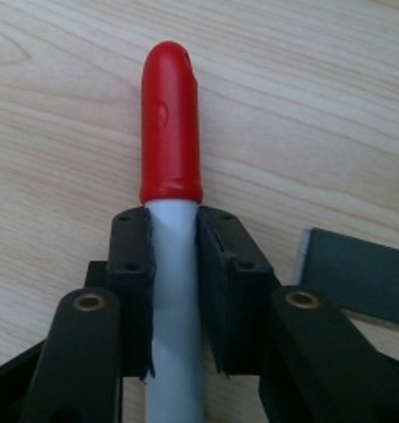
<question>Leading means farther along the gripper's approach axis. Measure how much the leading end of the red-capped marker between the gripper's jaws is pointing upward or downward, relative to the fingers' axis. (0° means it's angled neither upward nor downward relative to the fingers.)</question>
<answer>Up by 65 degrees</answer>
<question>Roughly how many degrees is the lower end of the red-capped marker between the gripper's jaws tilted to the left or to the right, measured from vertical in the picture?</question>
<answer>Right by 2 degrees</answer>
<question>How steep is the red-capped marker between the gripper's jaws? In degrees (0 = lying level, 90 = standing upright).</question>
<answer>1 degree</answer>
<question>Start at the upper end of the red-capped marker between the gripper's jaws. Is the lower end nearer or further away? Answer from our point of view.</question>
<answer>Nearer</answer>
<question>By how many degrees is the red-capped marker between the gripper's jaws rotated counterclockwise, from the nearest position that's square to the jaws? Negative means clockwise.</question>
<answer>1</answer>
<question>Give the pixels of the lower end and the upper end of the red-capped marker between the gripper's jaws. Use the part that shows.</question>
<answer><172, 204> and <167, 41></answer>
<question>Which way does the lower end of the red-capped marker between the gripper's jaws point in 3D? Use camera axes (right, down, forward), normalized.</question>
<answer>x=0.04, y=0.99, z=-0.14</answer>
